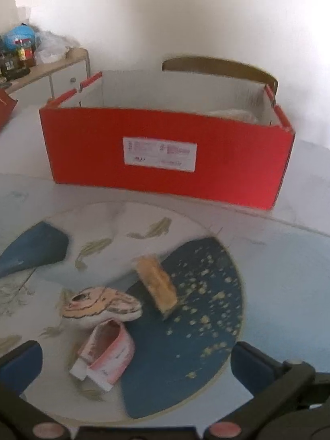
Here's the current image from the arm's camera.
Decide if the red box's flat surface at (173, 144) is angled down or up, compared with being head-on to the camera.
Down.
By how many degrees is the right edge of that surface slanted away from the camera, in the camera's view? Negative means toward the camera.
-10
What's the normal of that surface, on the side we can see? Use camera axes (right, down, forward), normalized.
[-0.18, 0.67, -0.72]
